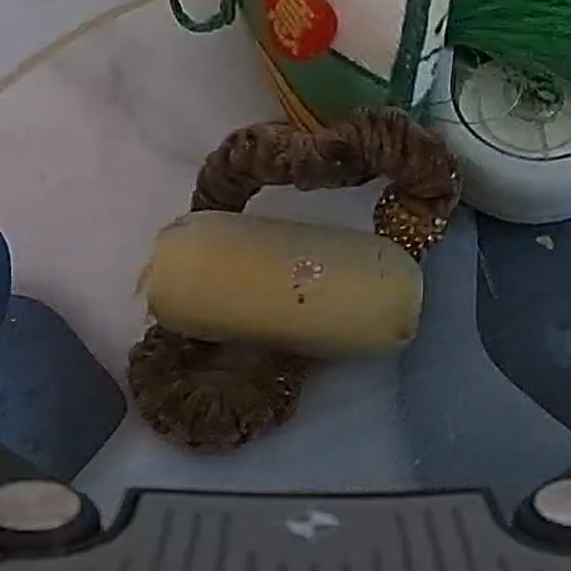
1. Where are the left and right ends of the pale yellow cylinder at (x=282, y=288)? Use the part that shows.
(x=142, y=264) and (x=422, y=309)
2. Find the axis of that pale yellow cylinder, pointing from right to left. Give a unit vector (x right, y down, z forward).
[-0.99, -0.16, 0.01]
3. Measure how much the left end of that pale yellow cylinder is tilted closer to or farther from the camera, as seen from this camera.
0°.
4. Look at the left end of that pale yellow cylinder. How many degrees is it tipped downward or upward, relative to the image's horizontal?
9° up.
